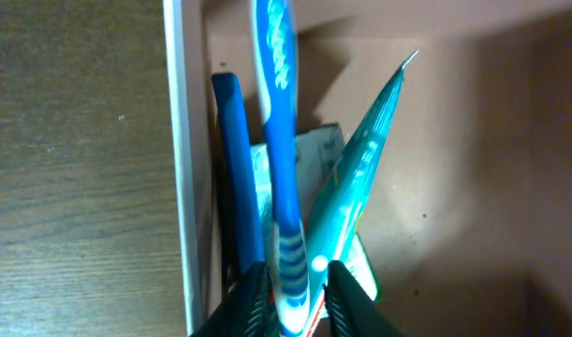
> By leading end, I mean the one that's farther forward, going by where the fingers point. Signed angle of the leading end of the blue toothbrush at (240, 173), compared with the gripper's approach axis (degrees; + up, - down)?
61
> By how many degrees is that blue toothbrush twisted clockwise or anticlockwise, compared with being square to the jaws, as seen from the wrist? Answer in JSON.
{"direction": "anticlockwise", "degrees": 11}
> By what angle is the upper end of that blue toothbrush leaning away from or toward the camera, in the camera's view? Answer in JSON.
{"direction": "away", "degrees": 4}
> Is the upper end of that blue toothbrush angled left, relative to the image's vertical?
Yep
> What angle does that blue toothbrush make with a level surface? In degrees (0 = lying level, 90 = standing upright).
8 degrees
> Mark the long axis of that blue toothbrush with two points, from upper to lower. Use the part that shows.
(226, 73) and (255, 272)
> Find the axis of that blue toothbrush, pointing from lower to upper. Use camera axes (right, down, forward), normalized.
x=-0.15, y=-0.99, z=0.06
